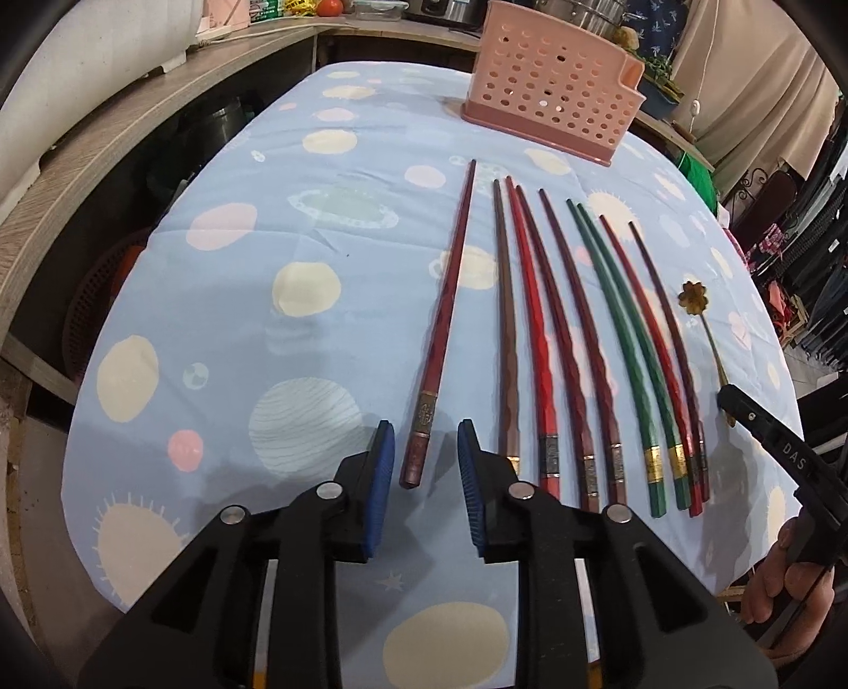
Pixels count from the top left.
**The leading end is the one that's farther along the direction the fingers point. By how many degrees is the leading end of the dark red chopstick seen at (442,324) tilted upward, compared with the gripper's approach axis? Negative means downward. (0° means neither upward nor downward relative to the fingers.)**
45

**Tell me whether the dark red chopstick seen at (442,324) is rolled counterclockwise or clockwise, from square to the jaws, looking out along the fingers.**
clockwise

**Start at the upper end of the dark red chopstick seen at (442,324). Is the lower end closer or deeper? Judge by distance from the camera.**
closer

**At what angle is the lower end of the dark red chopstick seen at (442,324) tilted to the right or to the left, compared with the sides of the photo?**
11 degrees to the left

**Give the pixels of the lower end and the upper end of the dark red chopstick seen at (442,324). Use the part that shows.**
(408,488) and (473,159)

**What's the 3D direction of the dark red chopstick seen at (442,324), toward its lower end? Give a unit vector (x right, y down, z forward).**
[-0.19, 0.85, -0.49]

